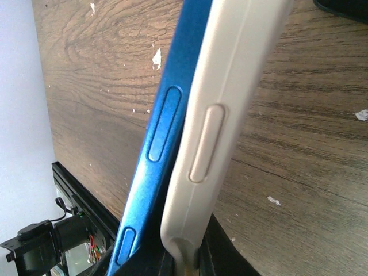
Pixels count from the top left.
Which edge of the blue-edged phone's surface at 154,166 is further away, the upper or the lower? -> Lower.
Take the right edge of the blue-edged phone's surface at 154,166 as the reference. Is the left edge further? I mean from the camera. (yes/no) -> Yes.
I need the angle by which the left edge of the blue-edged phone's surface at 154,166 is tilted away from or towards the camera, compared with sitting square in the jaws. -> Away by 15°.
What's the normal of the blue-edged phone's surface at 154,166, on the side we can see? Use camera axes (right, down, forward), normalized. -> x=-0.27, y=0.24, z=-0.93
